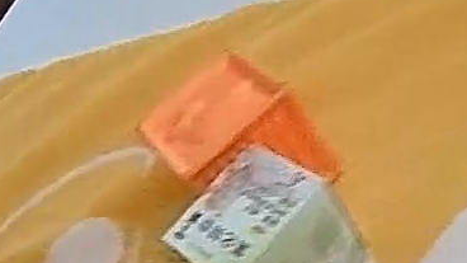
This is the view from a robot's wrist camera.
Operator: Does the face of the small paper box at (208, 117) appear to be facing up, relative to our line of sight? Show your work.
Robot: Normal (right, down, forward): [-0.44, -0.66, -0.61]
Result: yes
